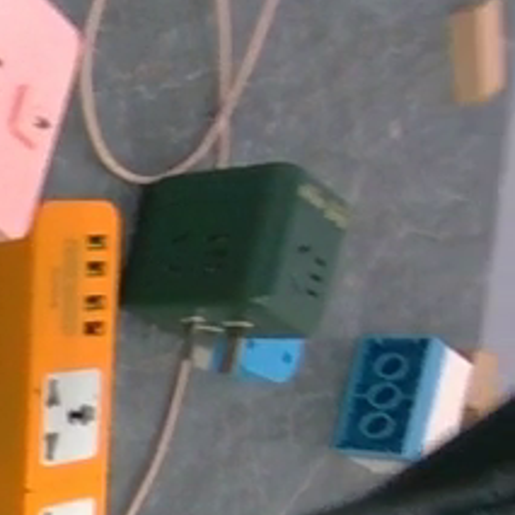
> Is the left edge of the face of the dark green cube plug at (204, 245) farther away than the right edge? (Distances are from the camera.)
yes
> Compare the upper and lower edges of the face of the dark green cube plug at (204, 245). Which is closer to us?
lower
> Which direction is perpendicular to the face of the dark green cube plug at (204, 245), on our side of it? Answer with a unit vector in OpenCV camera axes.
x=-0.41, y=-0.28, z=-0.87
